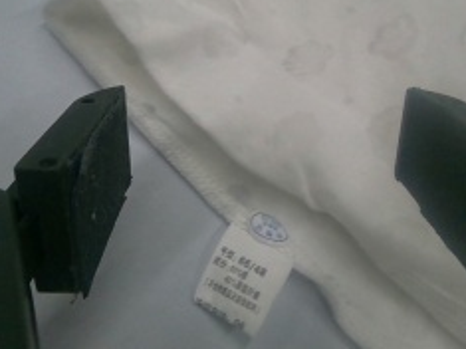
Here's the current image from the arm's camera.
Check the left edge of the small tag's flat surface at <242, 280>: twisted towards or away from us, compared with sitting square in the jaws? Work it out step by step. Normal (right, down, forward): [0.31, -0.33, -0.89]
Line between the fingertips: [1.00, 0.00, 0.03]
Result: towards
